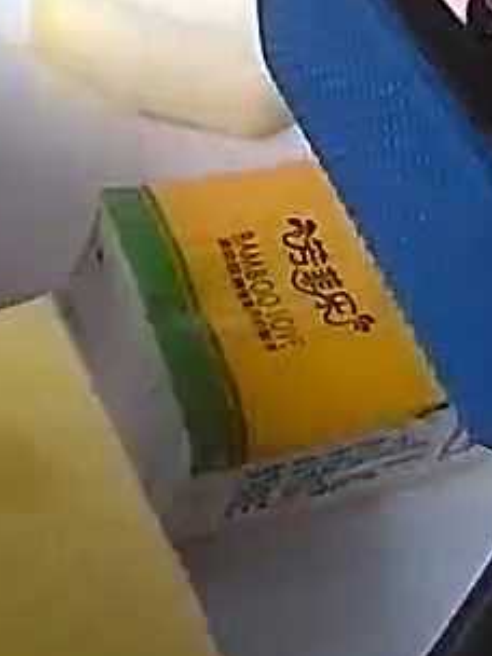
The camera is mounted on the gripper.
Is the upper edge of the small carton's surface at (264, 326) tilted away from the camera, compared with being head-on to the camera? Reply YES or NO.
YES
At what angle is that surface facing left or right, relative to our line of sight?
right by 13 degrees
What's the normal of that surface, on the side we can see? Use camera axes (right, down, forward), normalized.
(0.17, -0.58, -0.80)
